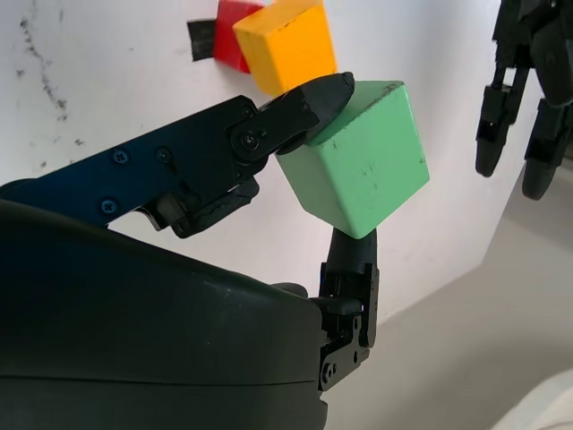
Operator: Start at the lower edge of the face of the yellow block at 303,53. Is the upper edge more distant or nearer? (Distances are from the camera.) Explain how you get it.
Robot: Normal (right, down, forward): x=0.50, y=0.49, z=-0.72
Result: Nearer
